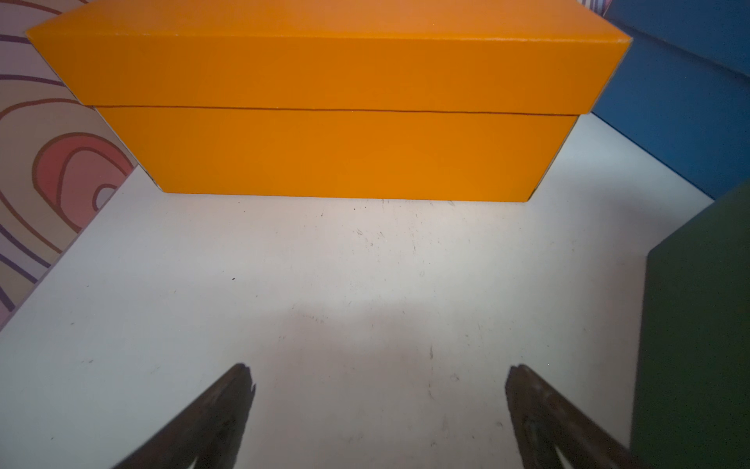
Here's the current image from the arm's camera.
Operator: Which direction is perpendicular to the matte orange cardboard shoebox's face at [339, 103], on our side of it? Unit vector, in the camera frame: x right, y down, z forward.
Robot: x=-0.03, y=0.80, z=-0.60
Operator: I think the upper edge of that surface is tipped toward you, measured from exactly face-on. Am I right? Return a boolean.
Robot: true
